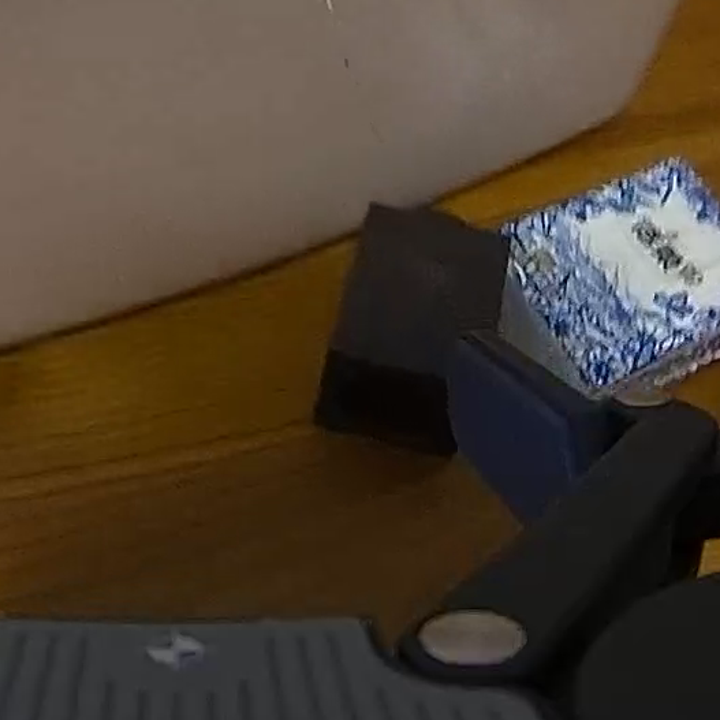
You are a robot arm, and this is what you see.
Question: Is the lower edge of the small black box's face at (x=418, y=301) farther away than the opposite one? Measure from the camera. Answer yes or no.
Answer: no

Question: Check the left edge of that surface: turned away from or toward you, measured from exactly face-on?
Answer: toward me

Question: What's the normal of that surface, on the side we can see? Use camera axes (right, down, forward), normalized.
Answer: x=0.17, y=-0.52, z=-0.84

